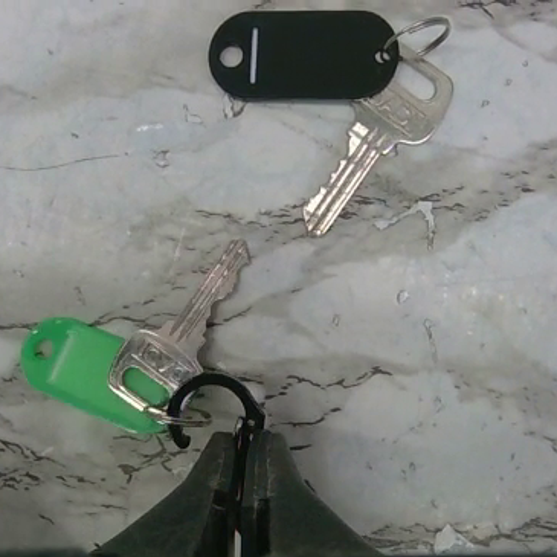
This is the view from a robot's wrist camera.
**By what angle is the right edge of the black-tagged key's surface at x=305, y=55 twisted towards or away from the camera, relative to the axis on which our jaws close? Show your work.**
Normal (right, down, forward): x=-0.10, y=-0.02, z=-0.99
Line between the fingertips: x=1.00, y=0.00, z=0.02
Result: Towards by 7°.

